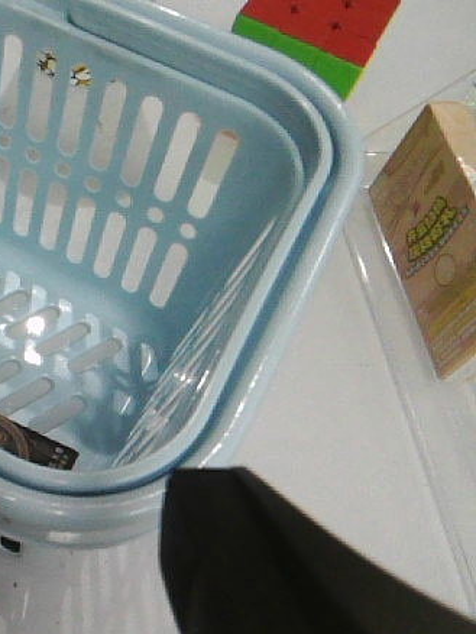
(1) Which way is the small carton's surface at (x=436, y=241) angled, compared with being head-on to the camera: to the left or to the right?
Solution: left
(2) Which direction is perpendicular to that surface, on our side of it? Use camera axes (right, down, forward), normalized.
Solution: x=-0.93, y=-0.03, z=-0.38
